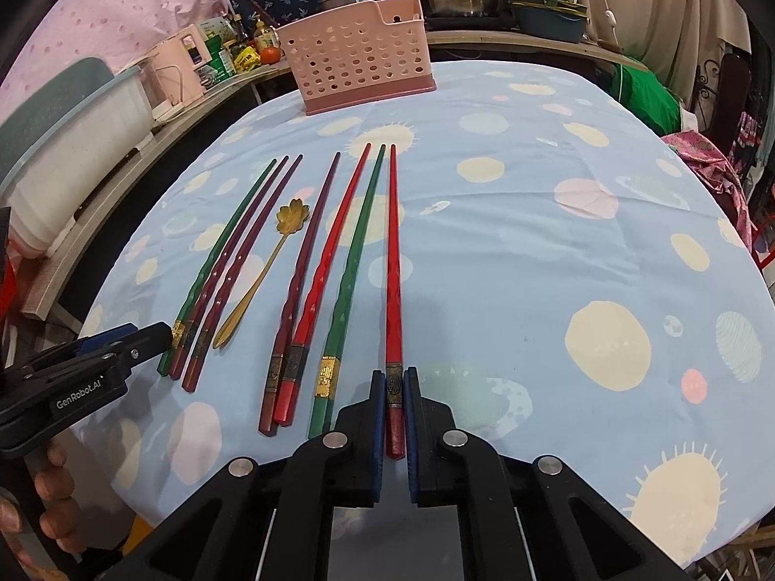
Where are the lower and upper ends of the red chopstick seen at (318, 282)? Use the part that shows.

(280, 425) and (369, 143)

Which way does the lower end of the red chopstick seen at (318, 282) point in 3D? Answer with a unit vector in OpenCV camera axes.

[-0.12, 0.80, -0.58]

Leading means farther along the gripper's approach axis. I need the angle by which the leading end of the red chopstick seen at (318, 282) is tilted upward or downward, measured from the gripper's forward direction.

upward by 42 deg

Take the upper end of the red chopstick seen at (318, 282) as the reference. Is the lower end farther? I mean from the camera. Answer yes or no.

no

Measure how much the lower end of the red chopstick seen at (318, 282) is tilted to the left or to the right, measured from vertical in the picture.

to the left by 17 deg

